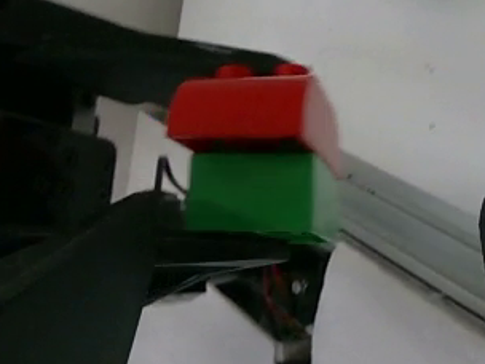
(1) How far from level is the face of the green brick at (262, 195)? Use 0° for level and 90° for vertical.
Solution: 37°
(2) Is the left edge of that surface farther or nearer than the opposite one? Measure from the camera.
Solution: farther
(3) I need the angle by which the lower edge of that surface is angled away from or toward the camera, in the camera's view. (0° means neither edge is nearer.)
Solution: away from the camera by 2°
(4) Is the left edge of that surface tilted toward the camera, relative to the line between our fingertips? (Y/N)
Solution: N
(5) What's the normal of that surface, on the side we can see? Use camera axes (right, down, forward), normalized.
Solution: (-0.36, 0.02, -0.93)
